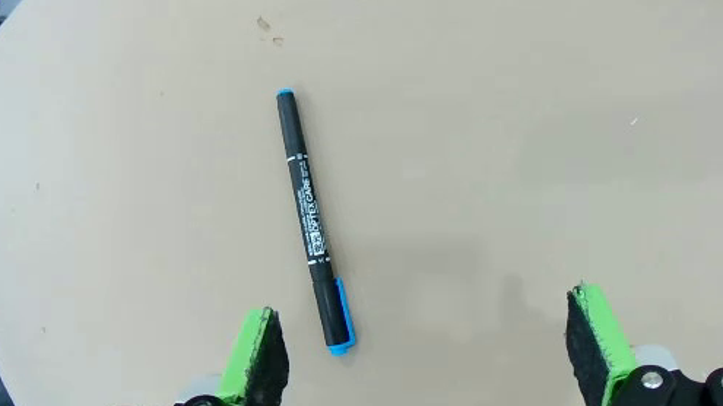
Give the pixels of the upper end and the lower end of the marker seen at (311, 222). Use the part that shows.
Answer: (283, 89) and (343, 354)
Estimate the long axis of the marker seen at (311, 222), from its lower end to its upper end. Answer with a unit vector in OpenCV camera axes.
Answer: (-0.23, -0.97, 0.09)
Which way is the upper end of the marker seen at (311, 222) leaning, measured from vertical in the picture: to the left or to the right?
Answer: Left
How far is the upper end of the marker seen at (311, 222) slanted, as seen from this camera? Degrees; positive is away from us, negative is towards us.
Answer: 5
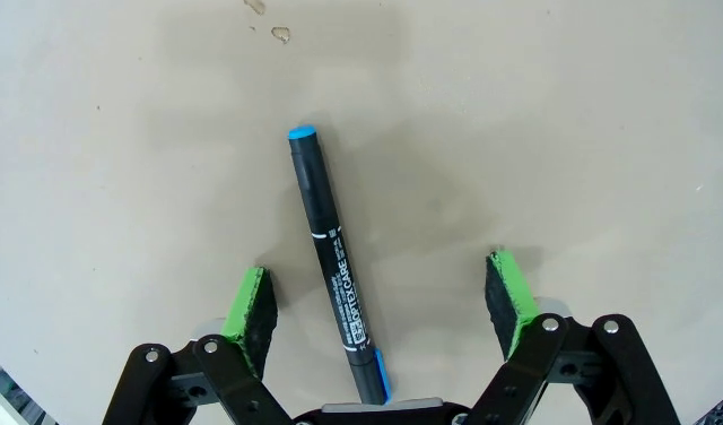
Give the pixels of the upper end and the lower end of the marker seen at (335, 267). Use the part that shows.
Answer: (298, 127) and (377, 405)
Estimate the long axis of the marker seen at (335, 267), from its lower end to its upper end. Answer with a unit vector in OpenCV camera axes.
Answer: (-0.21, -0.89, -0.40)
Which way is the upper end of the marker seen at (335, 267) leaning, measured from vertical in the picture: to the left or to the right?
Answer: Left
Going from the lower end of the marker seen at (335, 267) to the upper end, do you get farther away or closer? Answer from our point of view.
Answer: Closer
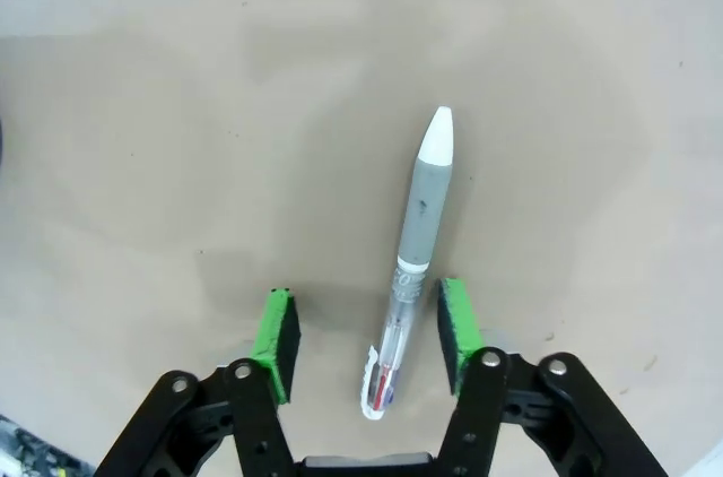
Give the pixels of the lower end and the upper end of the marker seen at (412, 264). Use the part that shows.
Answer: (372, 419) and (446, 107)
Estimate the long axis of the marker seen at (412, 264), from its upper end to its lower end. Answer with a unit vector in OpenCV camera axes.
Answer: (-0.13, 0.84, 0.53)
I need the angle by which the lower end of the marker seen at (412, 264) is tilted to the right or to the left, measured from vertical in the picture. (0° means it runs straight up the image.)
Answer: Left by 14 degrees
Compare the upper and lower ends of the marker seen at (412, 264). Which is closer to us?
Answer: Upper
